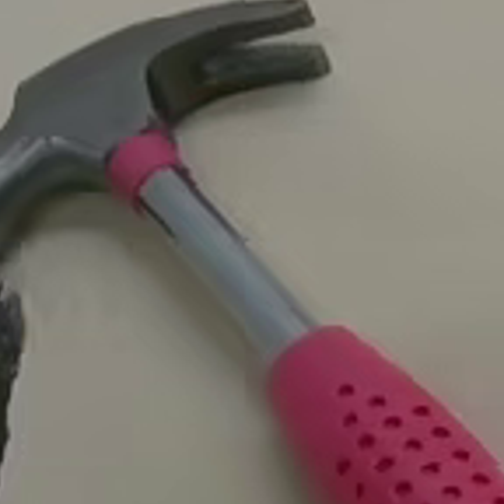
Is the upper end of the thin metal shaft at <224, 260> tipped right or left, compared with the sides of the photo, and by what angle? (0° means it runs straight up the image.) left by 40 degrees
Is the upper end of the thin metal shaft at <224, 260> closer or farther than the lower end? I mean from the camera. farther
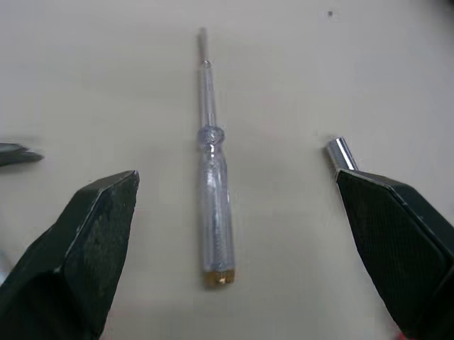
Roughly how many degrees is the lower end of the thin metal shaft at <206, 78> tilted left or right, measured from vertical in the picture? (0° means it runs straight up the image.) right by 4 degrees
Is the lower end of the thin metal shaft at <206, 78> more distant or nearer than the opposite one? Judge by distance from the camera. nearer
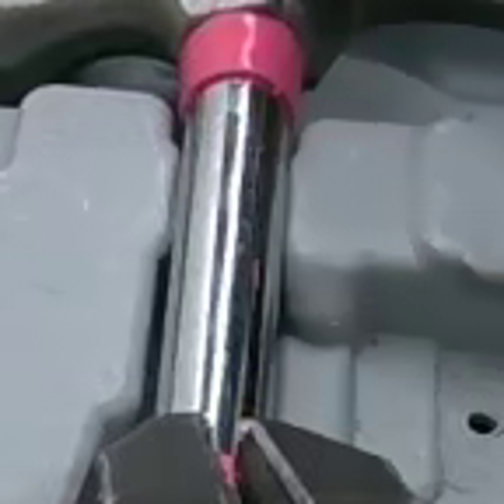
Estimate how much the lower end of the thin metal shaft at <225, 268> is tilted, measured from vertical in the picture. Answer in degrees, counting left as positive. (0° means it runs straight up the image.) 8
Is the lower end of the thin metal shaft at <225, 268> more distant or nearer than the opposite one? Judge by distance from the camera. nearer
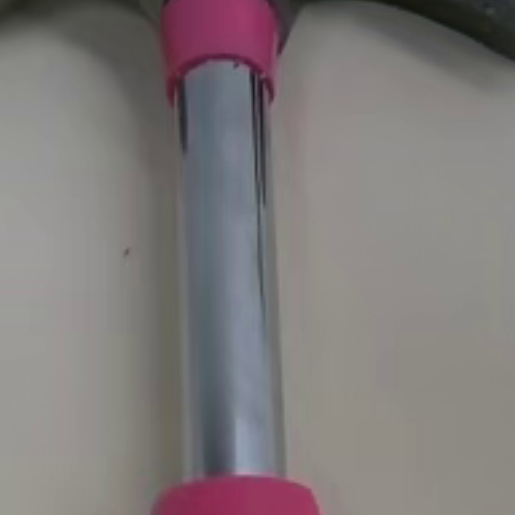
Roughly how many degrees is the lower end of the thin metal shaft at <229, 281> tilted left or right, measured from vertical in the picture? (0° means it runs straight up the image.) right by 2 degrees
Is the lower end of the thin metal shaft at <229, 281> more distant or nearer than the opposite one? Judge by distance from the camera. nearer
